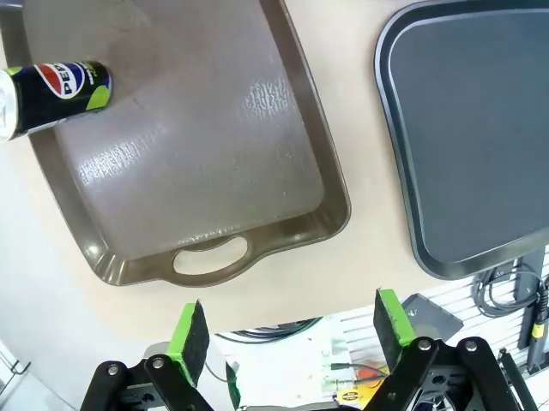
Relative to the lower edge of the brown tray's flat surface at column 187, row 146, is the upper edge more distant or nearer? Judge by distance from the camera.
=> Nearer
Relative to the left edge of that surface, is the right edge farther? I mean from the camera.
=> Nope
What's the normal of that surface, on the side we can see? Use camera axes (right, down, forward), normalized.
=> [-0.11, 0.39, -0.92]
